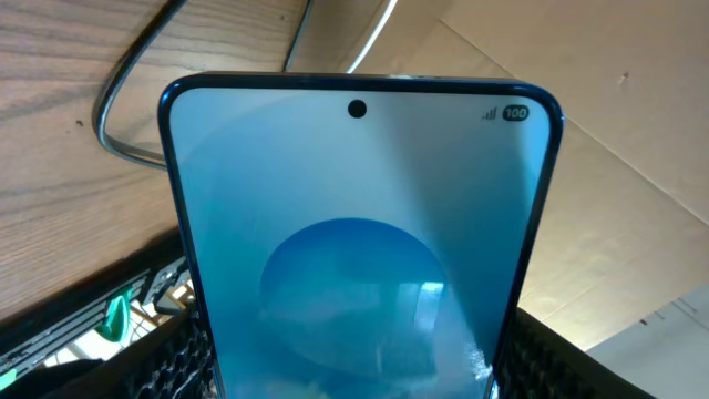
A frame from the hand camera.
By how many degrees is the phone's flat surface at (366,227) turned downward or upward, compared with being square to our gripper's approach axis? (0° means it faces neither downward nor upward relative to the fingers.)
3° up
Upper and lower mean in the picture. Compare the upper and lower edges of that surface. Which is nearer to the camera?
Upper
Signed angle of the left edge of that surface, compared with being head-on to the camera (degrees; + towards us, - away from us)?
0
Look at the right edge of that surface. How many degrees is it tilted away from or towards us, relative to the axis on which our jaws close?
2° towards
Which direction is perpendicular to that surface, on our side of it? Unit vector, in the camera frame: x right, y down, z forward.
[-0.03, 0.39, -0.92]
